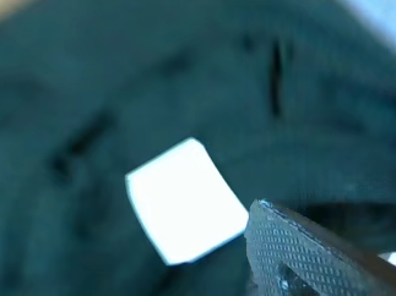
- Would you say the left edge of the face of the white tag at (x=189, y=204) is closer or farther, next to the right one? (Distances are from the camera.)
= Farther
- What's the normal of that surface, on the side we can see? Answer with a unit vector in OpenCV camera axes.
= (-0.21, -0.23, -0.95)
